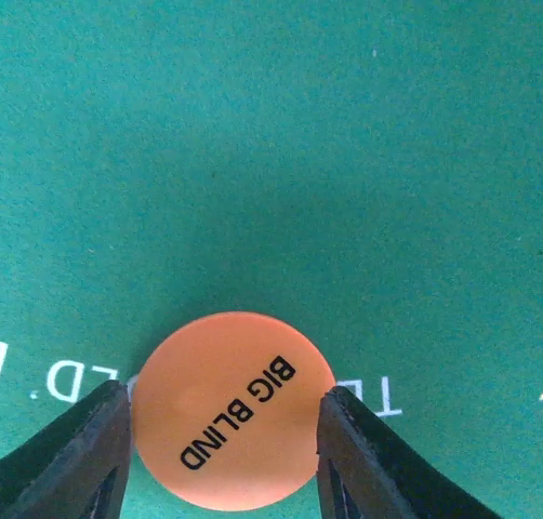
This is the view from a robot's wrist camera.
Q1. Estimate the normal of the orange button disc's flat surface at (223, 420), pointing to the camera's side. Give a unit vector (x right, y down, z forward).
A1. (0.13, 0.06, -0.99)

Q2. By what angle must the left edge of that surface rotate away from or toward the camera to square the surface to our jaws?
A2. Turn it 2° away from the camera

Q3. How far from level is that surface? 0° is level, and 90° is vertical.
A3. 3°

